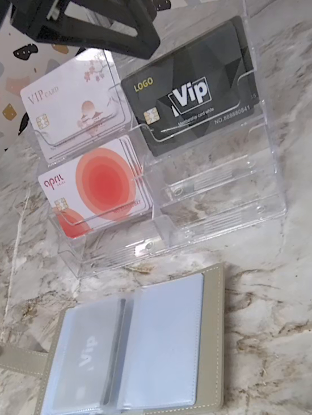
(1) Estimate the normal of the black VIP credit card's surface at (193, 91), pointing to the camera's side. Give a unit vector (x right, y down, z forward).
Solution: x=-0.26, y=0.37, z=-0.89
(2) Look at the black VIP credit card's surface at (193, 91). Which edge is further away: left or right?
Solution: Left.
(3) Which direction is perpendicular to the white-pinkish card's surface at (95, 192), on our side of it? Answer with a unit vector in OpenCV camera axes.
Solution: x=-0.27, y=0.30, z=-0.92
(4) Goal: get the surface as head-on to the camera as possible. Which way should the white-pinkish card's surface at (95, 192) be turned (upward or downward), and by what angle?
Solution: Turn it 17° up.
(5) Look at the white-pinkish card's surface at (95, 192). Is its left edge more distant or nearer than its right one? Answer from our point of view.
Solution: More distant.
